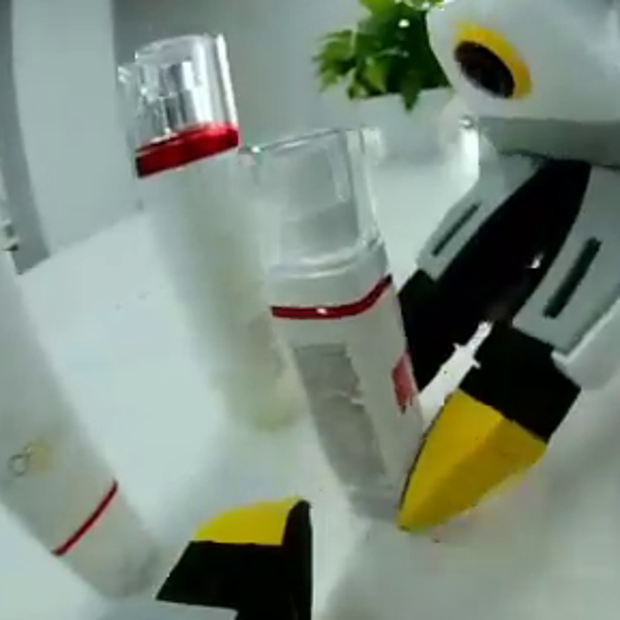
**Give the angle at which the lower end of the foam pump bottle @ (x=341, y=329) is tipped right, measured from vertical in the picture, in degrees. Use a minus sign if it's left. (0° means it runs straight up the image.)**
14

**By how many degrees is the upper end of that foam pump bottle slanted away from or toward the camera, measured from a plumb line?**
4° away

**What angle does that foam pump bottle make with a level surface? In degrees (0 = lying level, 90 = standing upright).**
86°

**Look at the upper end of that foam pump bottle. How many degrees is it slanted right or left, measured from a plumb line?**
0°

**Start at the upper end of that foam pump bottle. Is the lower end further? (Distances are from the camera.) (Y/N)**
Y

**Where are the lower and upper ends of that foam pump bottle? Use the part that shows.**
(x=397, y=519) and (x=300, y=135)

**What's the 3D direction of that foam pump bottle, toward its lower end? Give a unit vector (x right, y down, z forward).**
(0.24, 0.90, 0.35)

